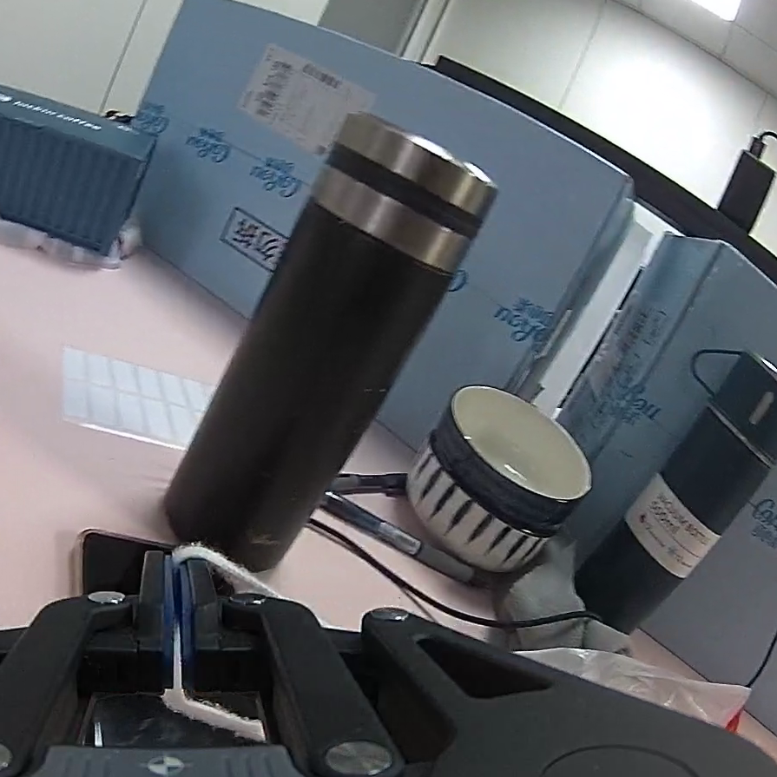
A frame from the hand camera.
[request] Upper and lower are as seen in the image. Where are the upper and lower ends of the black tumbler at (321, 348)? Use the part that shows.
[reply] (421, 137) and (211, 555)
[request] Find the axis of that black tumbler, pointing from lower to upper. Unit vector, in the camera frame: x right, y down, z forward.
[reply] [0.48, -0.83, -0.28]
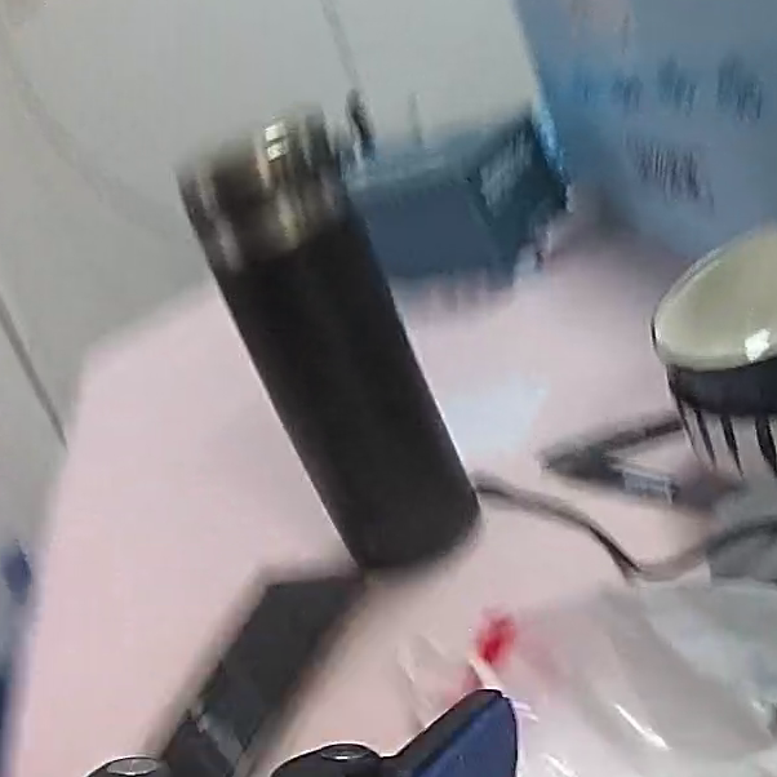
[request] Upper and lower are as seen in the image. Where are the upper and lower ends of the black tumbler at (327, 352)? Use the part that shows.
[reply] (237, 140) and (428, 561)
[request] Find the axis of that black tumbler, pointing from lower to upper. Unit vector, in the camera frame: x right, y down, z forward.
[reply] [-0.40, -0.86, -0.31]
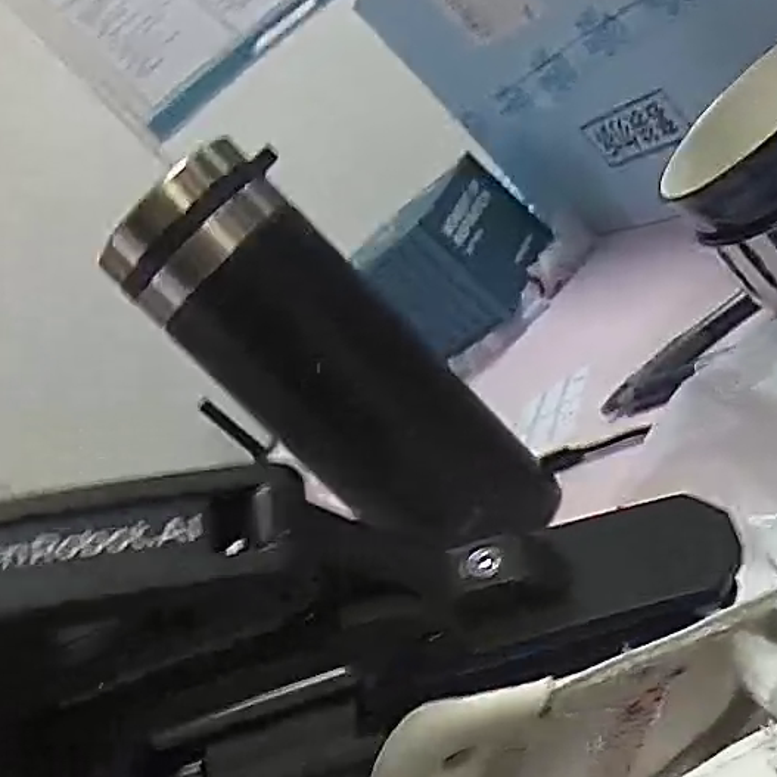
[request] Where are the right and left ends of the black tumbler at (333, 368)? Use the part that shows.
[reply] (518, 551) and (152, 187)
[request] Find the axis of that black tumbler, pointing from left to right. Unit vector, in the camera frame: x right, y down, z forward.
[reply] [0.70, 0.70, 0.10]
